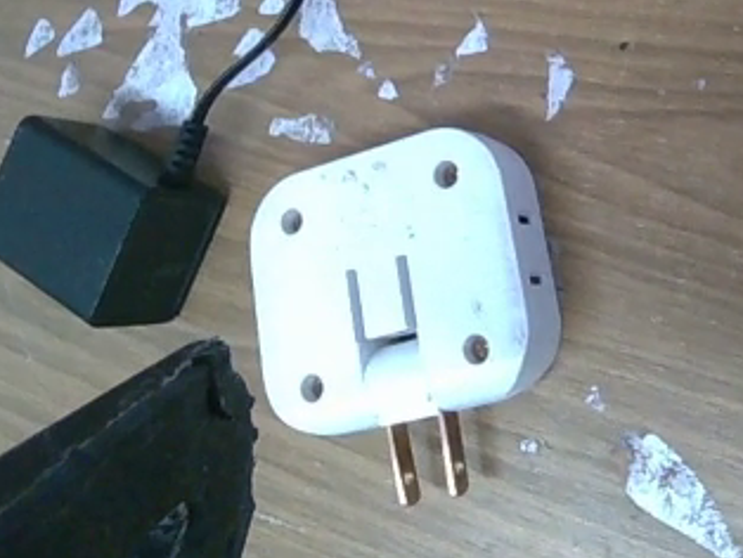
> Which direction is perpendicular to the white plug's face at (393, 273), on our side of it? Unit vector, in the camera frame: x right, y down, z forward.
(-0.57, -0.01, -0.82)
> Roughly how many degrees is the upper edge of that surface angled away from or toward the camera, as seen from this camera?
away from the camera by 1 deg
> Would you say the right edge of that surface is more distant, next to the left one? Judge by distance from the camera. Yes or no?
no
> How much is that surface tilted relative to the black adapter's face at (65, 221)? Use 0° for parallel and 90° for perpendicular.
1 deg
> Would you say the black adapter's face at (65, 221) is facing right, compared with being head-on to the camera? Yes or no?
no
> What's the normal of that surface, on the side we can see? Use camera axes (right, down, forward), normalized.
(-0.56, -0.01, -0.83)
